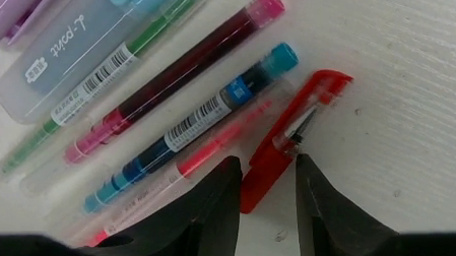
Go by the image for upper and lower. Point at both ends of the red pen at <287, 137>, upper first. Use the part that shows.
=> <336, 66> and <236, 208>
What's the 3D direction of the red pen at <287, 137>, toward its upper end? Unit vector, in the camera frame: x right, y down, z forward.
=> (0.50, -0.78, -0.38)
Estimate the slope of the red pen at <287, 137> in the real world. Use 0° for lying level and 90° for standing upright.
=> 3°
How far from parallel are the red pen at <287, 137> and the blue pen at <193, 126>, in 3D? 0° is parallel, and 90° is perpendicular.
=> 19°
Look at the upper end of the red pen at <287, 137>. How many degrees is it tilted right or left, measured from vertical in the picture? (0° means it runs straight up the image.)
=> 35° right
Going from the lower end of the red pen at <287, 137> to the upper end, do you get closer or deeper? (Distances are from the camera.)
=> closer
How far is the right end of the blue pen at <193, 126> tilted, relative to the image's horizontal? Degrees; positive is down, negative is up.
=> -38
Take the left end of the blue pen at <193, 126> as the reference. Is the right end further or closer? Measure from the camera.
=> closer
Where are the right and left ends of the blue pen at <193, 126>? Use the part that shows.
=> <292, 50> and <83, 211>
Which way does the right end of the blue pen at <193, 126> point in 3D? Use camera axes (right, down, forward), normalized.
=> (0.72, -0.54, -0.43)
